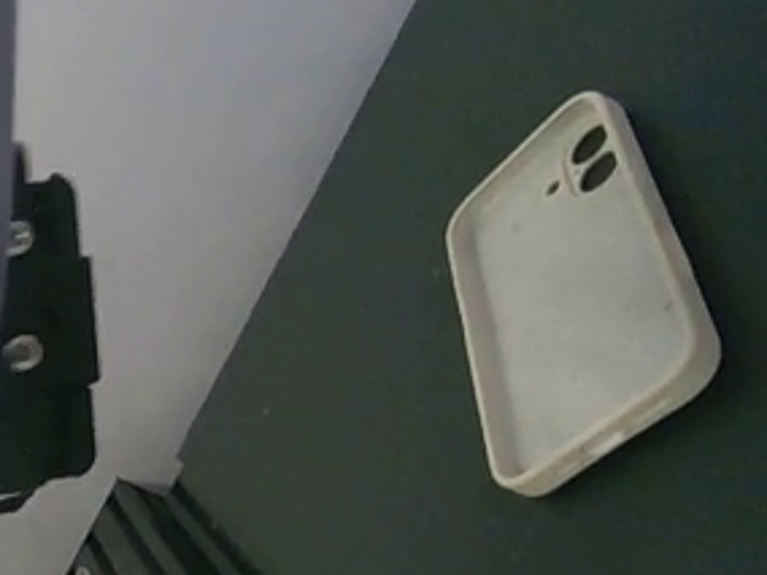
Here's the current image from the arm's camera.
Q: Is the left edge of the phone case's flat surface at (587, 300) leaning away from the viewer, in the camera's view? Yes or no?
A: yes
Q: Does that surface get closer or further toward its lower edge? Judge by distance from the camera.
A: closer
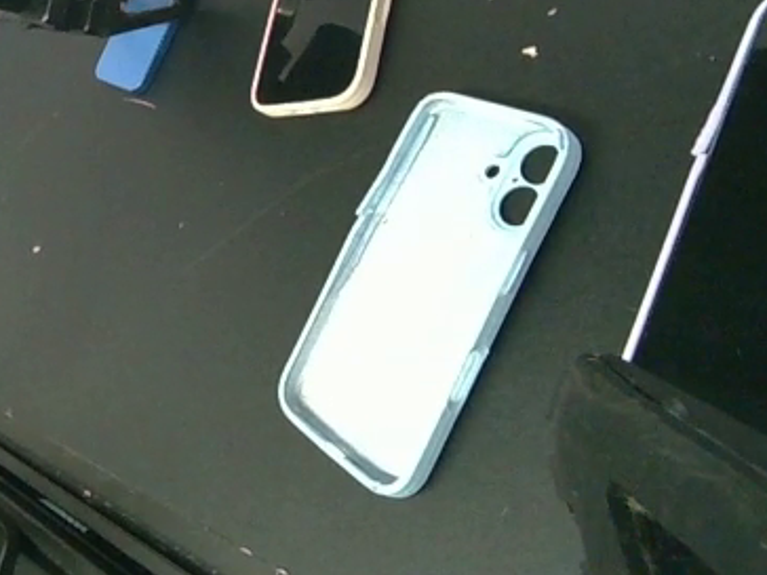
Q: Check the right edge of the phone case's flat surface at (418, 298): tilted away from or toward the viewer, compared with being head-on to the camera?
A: toward
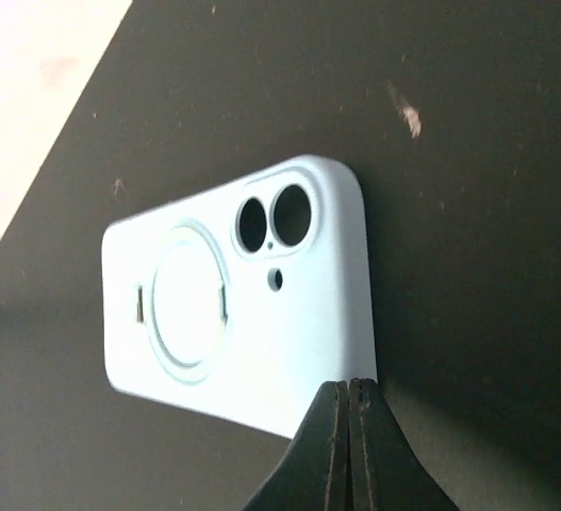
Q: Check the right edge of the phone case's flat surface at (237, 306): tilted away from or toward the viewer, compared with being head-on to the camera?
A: toward
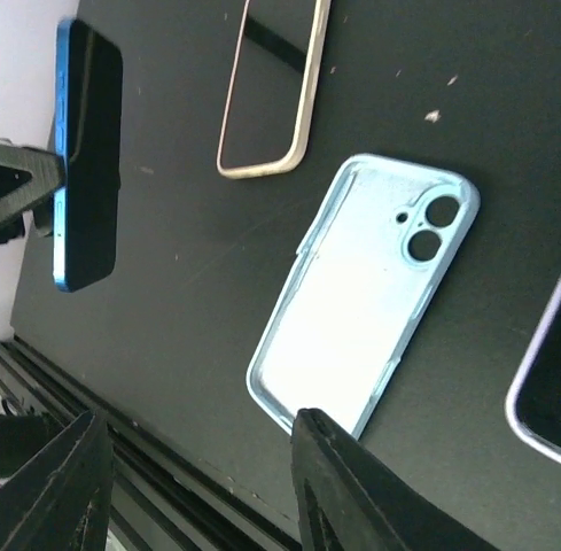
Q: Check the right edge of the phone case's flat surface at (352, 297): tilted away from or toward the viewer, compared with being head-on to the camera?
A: toward
